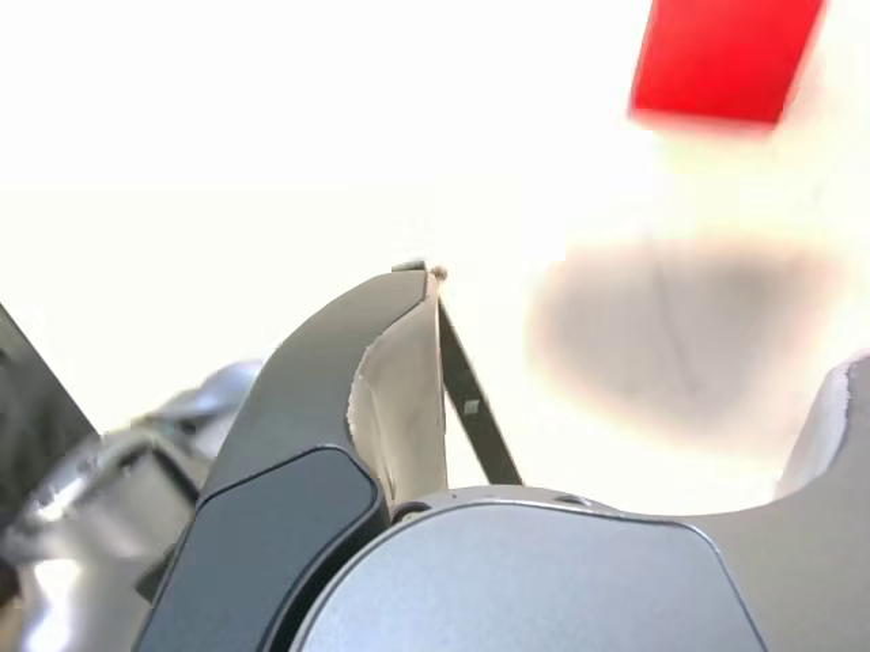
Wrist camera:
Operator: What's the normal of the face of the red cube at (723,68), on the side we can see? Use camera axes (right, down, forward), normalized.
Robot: (-0.27, 0.50, -0.83)
